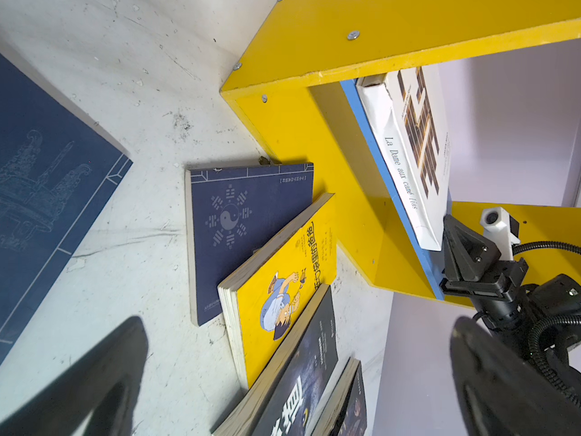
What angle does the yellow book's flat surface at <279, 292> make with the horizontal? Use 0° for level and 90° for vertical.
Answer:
12 degrees.
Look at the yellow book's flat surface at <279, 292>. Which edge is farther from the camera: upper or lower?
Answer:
Lower.
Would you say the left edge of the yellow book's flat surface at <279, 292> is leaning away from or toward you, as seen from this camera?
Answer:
Toward.
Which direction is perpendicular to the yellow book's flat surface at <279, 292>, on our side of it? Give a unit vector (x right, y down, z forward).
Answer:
(0.84, 0.26, -0.47)
